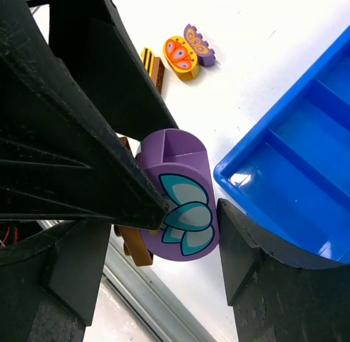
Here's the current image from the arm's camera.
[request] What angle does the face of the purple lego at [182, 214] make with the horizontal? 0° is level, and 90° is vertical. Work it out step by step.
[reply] Normal (right, down, forward): [-0.02, 0.50, -0.87]
Up: [-0.23, -0.12, -0.97]
Result: 39 deg.
